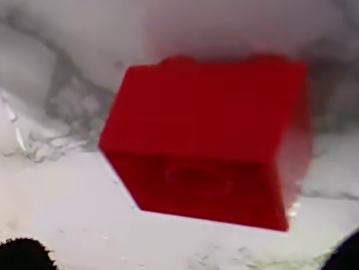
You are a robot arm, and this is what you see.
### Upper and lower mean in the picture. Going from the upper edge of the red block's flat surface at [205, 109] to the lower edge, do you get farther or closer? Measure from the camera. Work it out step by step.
Normal (right, down, forward): (-0.17, -0.54, -0.83)
Result: closer

